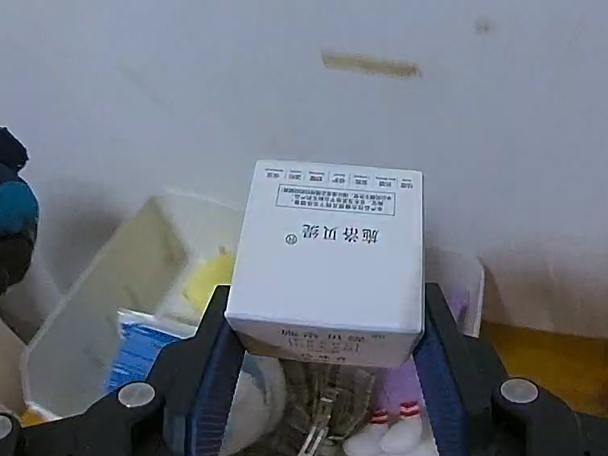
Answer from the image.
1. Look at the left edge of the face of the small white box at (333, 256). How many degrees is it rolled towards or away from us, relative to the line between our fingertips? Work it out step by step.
Normal (right, down, forward): [-0.07, -0.43, -0.90]
Line between the fingertips: [1.00, 0.01, -0.04]
Result: away by 2 degrees
